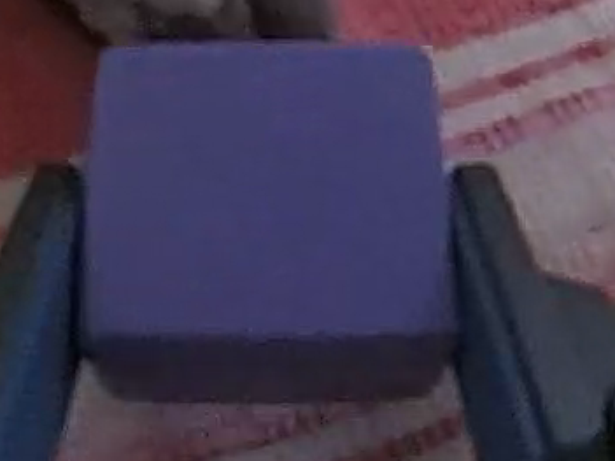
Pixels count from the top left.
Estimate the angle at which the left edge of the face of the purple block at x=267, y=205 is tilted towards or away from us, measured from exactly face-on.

0 degrees.

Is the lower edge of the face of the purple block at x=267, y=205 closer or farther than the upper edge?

Closer.

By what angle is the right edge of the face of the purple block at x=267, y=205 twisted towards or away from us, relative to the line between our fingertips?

1 degree towards.

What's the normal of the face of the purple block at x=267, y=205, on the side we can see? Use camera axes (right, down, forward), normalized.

[0.04, -0.40, -0.91]

